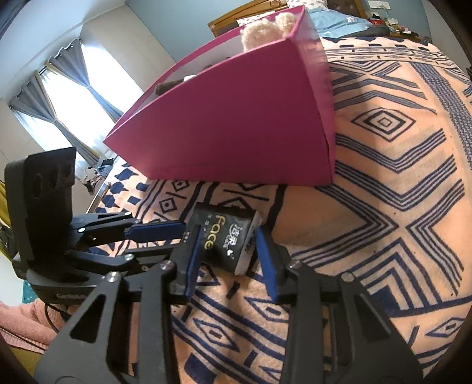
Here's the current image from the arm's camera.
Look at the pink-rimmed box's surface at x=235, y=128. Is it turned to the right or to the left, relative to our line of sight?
left
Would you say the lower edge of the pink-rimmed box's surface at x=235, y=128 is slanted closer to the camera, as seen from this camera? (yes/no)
no
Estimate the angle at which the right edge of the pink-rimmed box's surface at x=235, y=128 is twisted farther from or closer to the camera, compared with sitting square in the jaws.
closer by 21°
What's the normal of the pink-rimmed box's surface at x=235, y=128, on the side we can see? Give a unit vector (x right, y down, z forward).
[-0.34, 0.86, -0.38]
